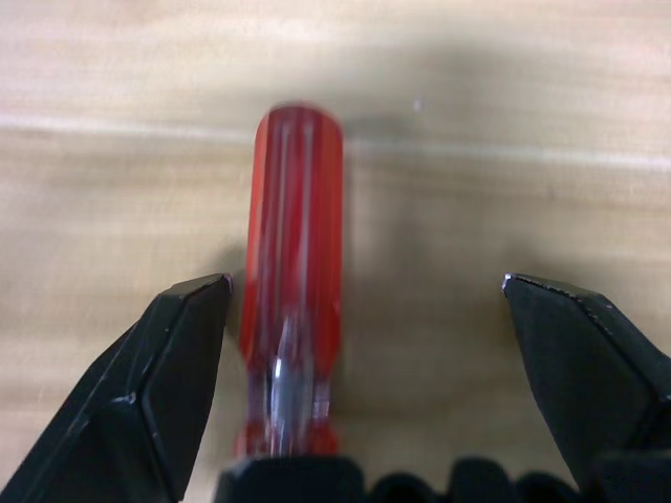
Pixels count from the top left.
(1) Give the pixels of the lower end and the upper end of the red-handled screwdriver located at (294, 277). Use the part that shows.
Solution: (286, 457) and (302, 104)
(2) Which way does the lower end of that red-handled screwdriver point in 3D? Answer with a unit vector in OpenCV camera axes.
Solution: x=-0.02, y=0.96, z=-0.28
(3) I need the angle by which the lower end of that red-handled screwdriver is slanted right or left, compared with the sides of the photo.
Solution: left by 3°
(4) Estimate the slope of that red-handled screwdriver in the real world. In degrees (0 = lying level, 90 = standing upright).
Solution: 1°
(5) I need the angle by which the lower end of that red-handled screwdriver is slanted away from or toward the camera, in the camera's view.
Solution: toward by 15°
